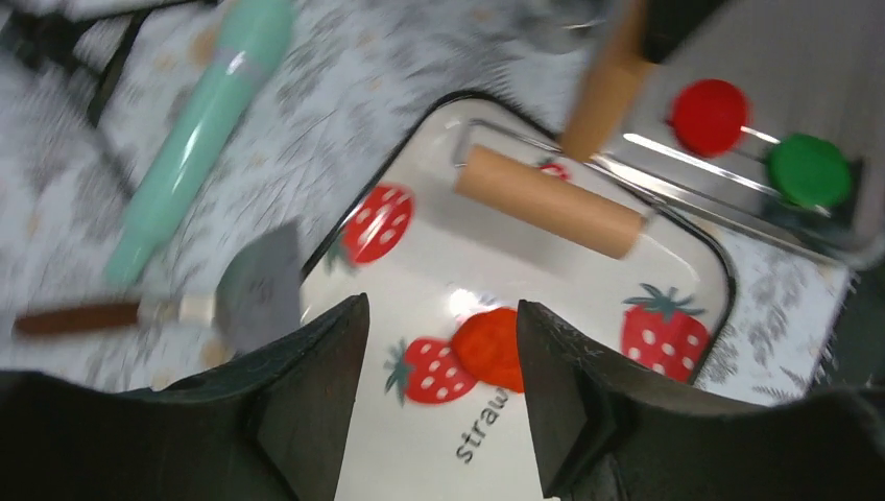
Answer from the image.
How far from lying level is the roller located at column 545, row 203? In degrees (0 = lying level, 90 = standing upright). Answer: 0 deg
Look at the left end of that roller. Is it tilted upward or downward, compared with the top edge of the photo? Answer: upward
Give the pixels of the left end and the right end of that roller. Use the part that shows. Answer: column 460, row 167 and column 636, row 242
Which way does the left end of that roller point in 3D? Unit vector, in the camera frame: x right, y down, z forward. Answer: [-0.92, -0.40, 0.05]
